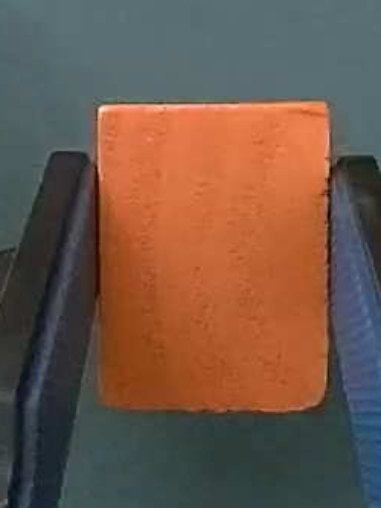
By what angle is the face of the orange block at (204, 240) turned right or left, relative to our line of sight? left by 7 degrees
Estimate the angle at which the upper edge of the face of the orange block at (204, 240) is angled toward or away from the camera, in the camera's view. toward the camera by 3 degrees
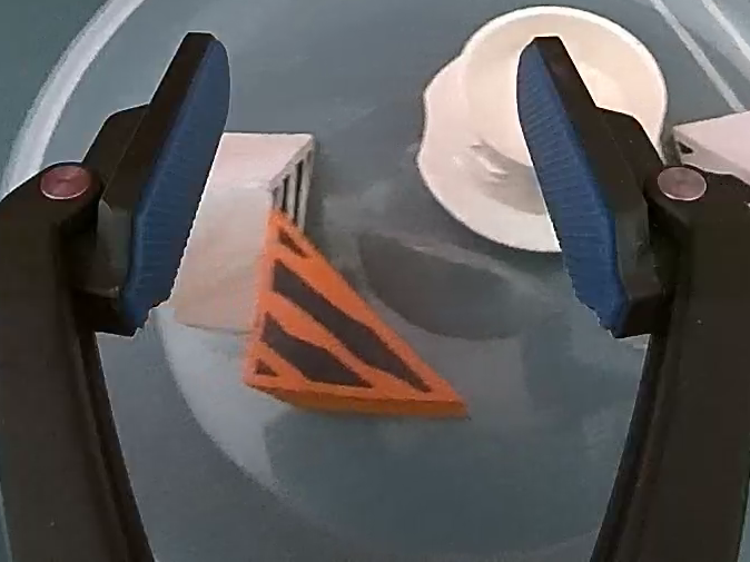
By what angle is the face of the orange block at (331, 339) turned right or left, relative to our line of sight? left by 11 degrees
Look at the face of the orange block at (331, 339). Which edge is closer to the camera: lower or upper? the lower edge
